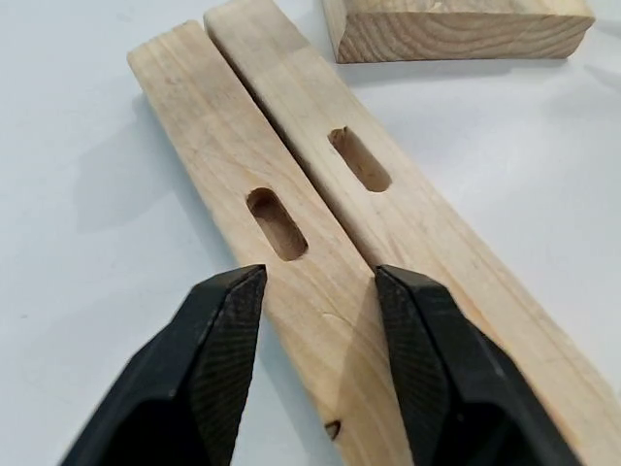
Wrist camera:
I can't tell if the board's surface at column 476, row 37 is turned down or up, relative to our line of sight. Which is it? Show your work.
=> Normal (right, down, forward): [0.10, 0.86, -0.50]
Result: Down.
